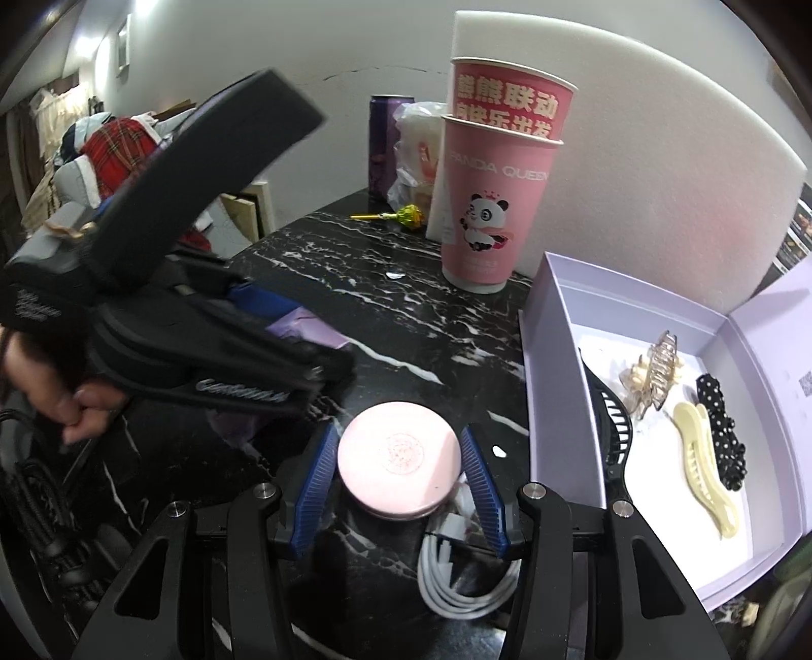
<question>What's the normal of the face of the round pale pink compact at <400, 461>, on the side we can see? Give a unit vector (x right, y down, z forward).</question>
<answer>x=0.04, y=-0.68, z=-0.73</answer>
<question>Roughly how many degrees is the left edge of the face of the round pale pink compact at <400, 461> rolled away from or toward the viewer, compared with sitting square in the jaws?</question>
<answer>Toward by 1 degree</answer>
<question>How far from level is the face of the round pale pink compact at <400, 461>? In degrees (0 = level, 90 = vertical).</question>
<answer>4 degrees</answer>
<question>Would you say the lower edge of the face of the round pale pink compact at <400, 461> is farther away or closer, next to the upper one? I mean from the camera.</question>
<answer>Closer</answer>
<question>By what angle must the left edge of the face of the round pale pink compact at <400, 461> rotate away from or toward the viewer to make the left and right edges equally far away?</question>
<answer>Turn it away from the viewer by 1 degree</answer>
